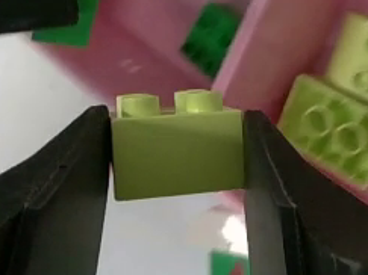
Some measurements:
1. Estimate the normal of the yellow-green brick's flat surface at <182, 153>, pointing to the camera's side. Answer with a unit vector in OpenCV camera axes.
x=0.11, y=0.09, z=-0.99
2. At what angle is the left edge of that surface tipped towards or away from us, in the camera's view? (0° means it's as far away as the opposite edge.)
6° towards
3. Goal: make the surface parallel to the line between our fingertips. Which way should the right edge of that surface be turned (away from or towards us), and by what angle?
turn it 8° towards us
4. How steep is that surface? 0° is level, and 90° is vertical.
44°
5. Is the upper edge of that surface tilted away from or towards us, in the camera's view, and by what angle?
6° towards
